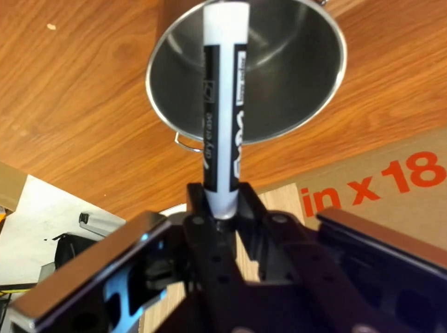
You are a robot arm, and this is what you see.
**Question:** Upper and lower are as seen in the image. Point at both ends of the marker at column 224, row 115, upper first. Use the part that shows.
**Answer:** column 226, row 1 and column 222, row 219

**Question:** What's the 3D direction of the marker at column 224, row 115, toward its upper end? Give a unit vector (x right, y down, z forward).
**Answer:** [0.01, -0.94, -0.35]

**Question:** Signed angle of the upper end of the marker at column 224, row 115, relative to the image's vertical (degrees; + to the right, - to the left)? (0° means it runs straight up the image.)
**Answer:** 1

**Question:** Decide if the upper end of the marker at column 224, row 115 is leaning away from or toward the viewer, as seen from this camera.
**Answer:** Toward the viewer.

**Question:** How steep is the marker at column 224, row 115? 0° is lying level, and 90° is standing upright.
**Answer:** 35 degrees.

